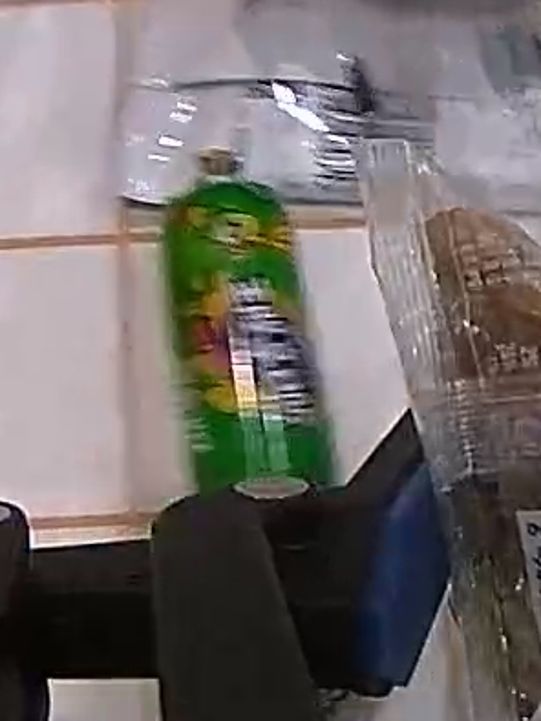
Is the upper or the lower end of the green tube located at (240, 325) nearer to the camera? lower
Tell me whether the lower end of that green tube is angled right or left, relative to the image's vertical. right
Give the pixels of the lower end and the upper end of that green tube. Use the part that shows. (267, 497) and (217, 153)
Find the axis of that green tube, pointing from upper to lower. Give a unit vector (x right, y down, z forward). (0.14, 0.94, -0.32)
